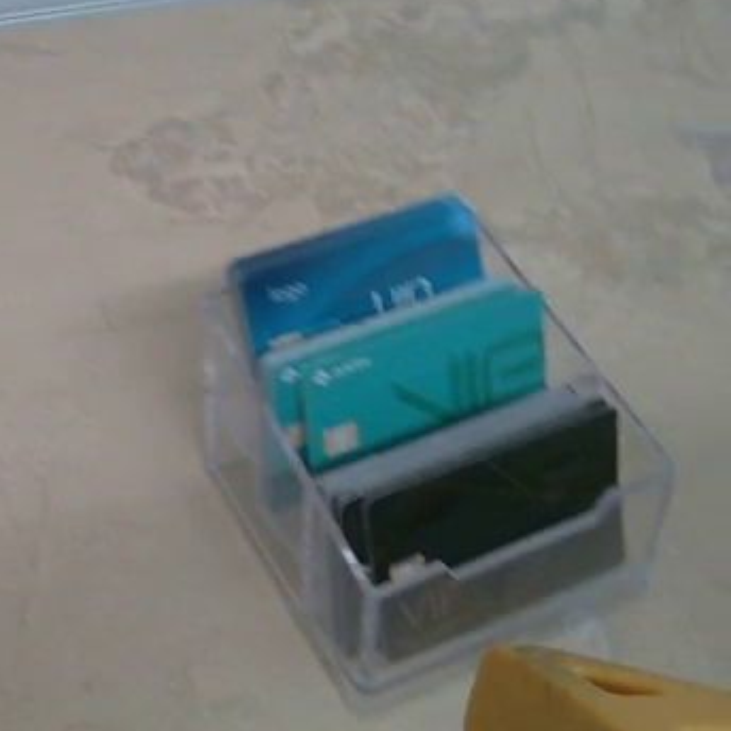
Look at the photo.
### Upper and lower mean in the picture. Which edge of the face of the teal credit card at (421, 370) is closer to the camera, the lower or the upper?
the upper edge

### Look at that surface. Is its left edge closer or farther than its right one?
closer

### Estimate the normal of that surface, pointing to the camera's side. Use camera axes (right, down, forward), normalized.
[0.57, 0.16, -0.81]

